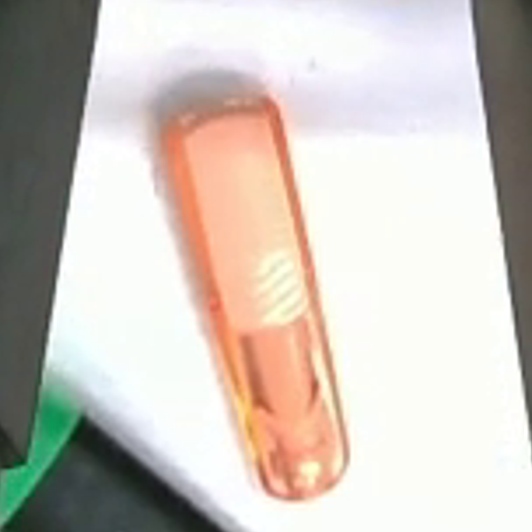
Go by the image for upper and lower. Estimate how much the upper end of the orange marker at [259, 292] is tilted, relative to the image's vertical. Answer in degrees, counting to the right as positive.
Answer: -13
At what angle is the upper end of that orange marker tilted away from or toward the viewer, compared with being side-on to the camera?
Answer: 13 deg toward the viewer
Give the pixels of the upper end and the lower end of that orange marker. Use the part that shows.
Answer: [216, 104] and [306, 499]
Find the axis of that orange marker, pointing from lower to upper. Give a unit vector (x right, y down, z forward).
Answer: (-0.24, -0.95, -0.20)
